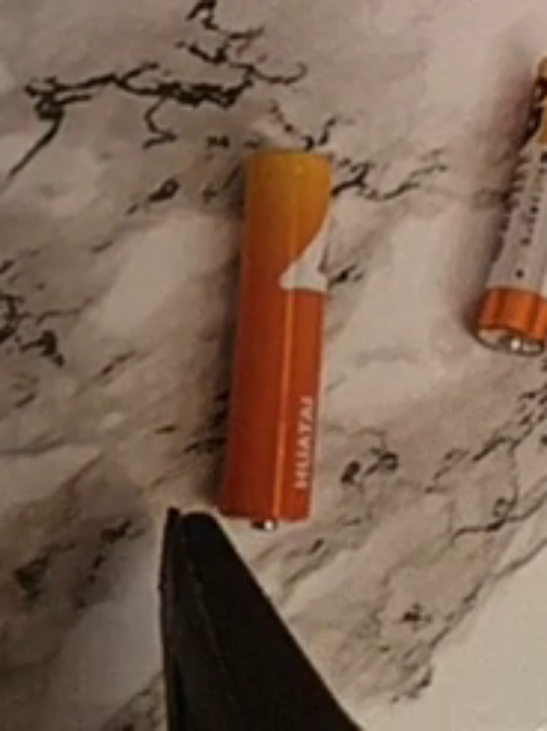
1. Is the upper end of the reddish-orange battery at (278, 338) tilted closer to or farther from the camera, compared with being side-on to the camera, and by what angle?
farther by 5°
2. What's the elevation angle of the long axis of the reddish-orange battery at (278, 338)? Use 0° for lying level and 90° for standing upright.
2°
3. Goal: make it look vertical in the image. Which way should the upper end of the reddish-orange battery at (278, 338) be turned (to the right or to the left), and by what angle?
turn it left by 4°
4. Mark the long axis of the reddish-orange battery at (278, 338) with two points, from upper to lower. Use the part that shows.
(288, 152) and (262, 524)
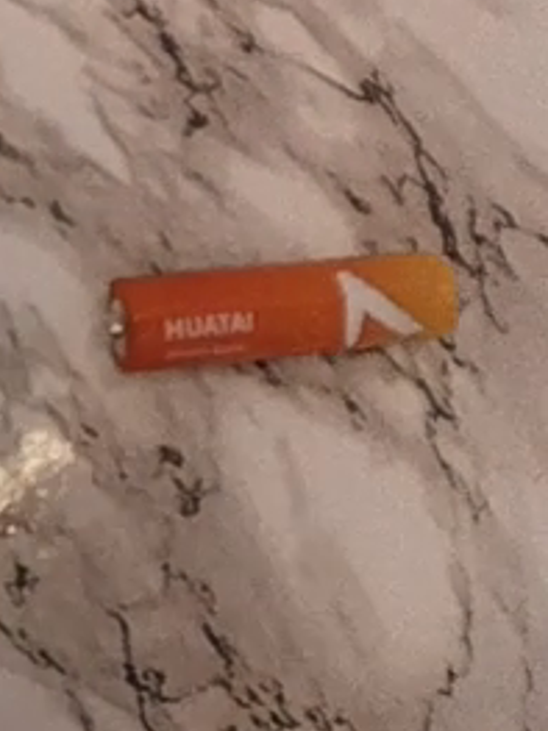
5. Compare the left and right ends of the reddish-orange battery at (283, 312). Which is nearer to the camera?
left
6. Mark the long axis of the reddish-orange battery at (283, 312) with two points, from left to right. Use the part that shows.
(111, 330) and (456, 294)
